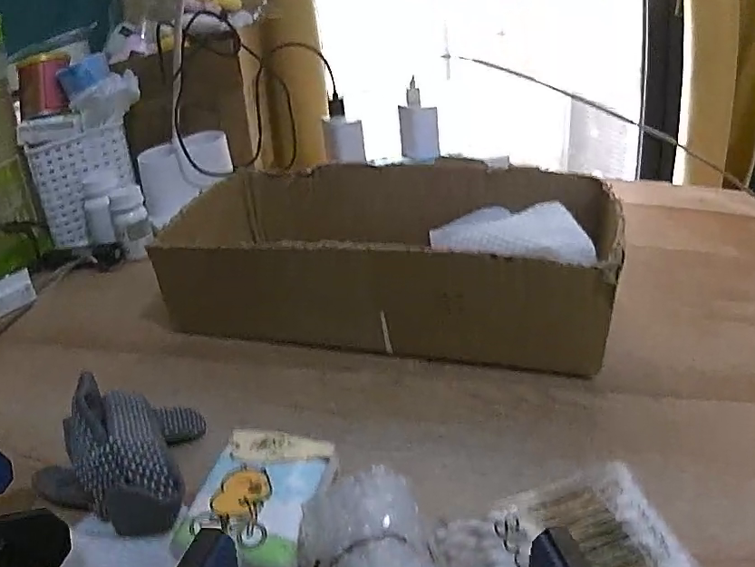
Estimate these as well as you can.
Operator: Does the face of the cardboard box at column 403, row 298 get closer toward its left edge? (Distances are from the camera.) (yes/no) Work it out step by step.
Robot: Normal (right, down, forward): (-0.29, 0.60, -0.75)
Result: No.
